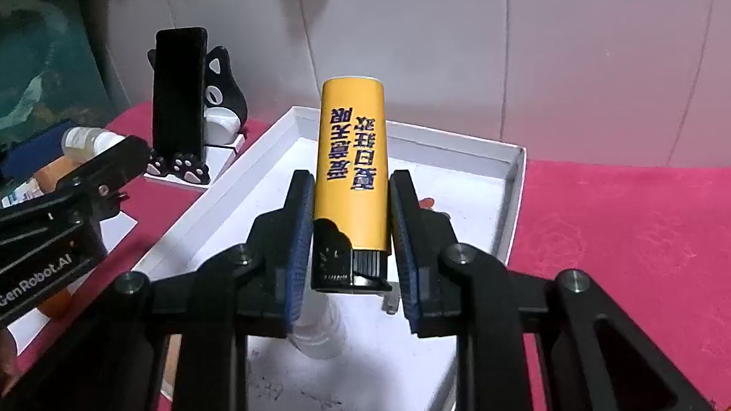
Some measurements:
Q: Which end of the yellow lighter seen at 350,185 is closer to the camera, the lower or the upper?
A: lower
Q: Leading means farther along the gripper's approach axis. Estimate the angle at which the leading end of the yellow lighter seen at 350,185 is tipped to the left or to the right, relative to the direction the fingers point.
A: left by 2 deg
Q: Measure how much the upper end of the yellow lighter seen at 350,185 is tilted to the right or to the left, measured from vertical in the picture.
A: left by 1 deg
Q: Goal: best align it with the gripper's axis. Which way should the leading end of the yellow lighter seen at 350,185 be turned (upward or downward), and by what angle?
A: turn it down by 36 deg
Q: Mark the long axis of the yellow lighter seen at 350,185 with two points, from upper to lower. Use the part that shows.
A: 347,77 and 353,292
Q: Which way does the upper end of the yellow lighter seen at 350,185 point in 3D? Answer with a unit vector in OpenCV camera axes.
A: x=-0.04, y=-0.94, z=0.35
